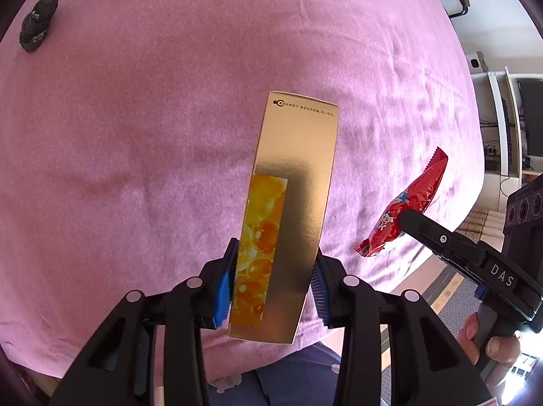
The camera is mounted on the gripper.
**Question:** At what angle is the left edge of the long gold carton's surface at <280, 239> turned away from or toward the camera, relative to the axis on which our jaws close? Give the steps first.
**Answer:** Normal (right, down, forward): (0.06, -0.01, -1.00)
Line between the fingertips: (1.00, 0.01, 0.01)
Result: 3° toward

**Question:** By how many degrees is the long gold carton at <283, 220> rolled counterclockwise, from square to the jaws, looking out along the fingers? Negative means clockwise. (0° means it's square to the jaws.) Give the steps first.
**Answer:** Ends: upper <306, 95>; lower <257, 343>
Axis, lower to upper (right, down, forward): (0.19, -0.98, 0.02)
Fingers: (-0.01, -0.32, 0.95)
Result: -11

